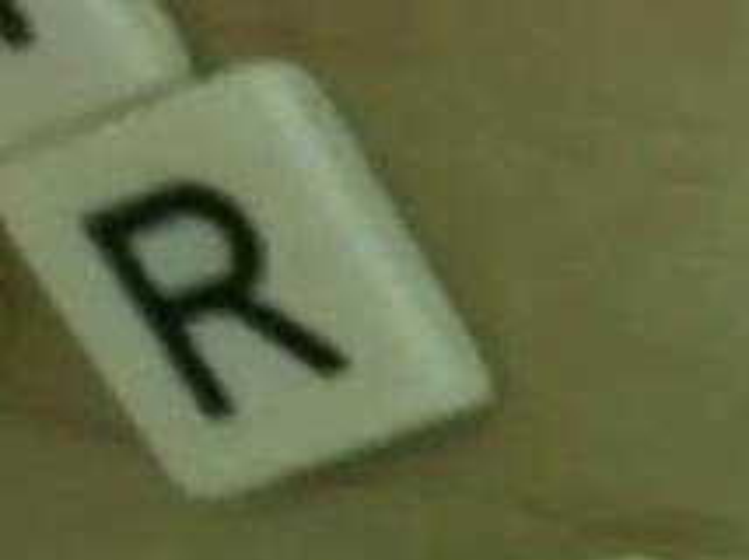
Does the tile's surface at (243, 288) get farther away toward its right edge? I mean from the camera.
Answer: No.
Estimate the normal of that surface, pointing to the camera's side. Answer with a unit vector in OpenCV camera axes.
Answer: x=-0.55, y=0.13, z=-0.83
